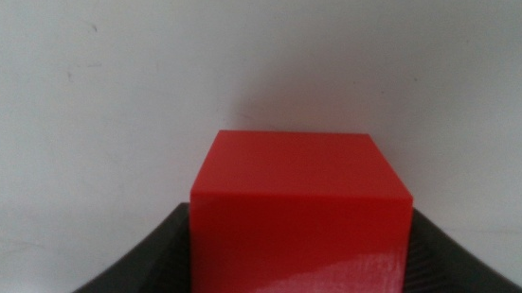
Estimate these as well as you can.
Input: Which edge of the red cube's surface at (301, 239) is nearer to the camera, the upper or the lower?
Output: The upper edge.
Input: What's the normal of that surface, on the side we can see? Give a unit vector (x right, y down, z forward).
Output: x=-0.01, y=0.30, z=-0.95
